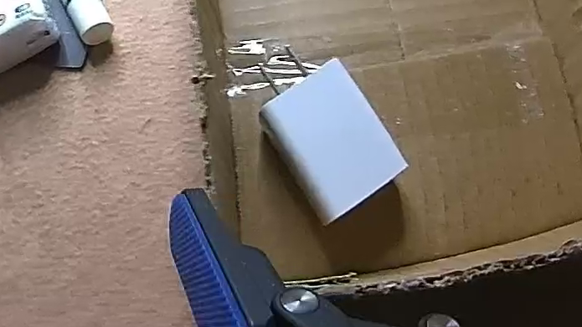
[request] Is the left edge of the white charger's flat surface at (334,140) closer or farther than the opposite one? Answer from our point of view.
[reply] Closer
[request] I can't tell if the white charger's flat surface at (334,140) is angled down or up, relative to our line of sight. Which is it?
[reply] Up
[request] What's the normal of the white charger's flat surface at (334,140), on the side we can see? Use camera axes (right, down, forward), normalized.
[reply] (0.10, -0.24, -0.97)
